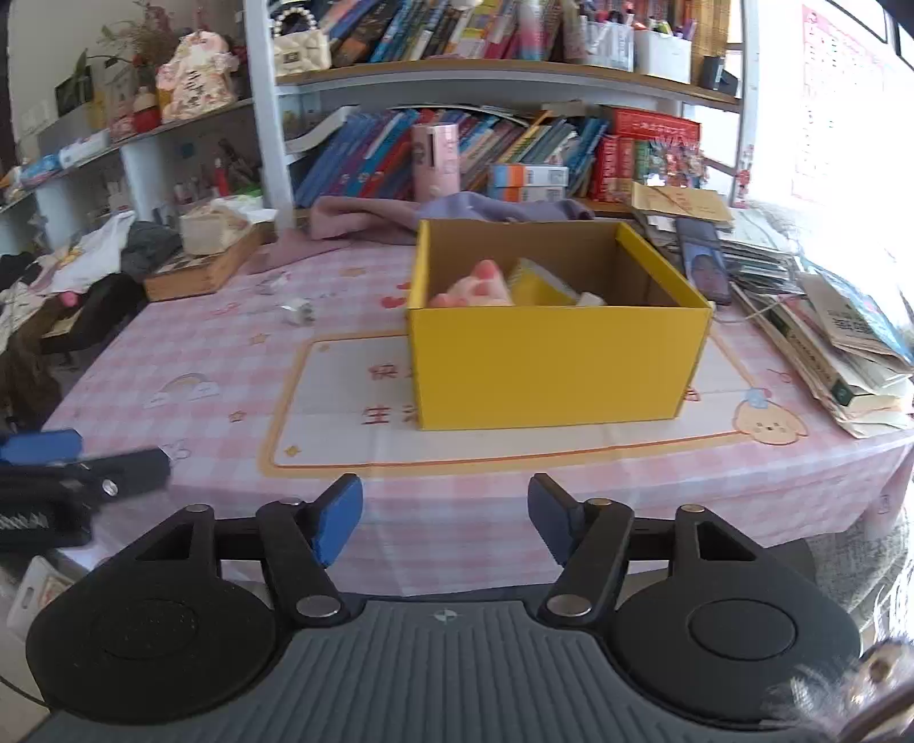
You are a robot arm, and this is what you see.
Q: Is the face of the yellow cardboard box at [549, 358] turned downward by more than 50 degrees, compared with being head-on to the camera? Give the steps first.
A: Normal (right, down, forward): x=0.03, y=0.62, z=-0.79
Result: no
